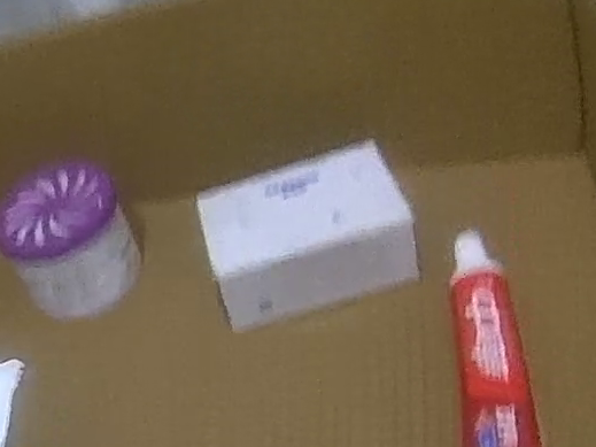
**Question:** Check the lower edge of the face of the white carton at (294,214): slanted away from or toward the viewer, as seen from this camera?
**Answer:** Toward

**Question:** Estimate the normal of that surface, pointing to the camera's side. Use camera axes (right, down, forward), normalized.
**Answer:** (-0.17, -0.72, -0.67)

